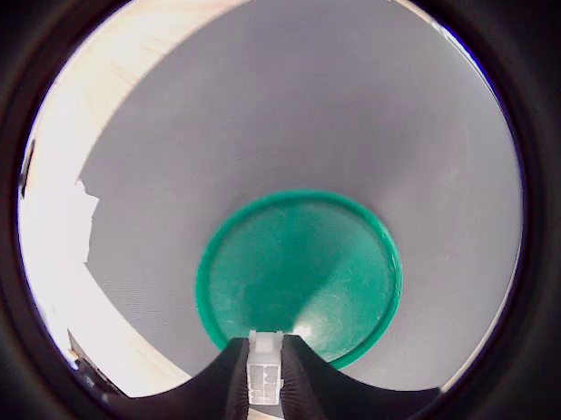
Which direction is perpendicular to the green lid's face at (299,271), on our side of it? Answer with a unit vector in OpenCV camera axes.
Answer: [-0.03, -0.02, -1.00]
